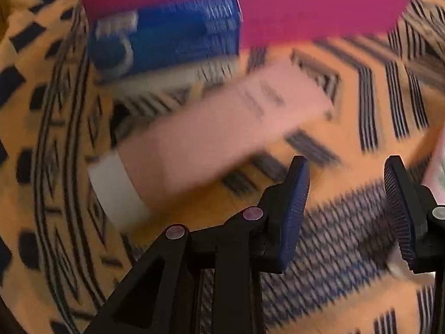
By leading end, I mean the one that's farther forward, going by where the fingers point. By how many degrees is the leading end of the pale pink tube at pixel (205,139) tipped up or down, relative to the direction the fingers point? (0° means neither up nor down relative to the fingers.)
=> Up by 15°.
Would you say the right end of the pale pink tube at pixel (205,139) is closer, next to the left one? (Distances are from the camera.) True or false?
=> False.
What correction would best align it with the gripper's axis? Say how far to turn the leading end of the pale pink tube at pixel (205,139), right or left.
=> Turn it left by 36°.
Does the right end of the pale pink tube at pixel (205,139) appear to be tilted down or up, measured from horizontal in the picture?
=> Up.
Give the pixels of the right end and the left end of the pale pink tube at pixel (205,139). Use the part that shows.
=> (316,75) and (101,206)
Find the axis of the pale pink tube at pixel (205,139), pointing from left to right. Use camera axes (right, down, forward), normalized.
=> [0.80, -0.54, 0.25]
